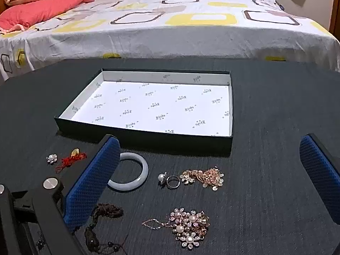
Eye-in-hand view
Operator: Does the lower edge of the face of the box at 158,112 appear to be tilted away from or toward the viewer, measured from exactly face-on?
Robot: toward
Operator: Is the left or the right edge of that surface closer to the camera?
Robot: the right edge
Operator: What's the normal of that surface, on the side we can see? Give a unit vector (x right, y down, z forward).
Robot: [-0.11, -0.75, -0.66]
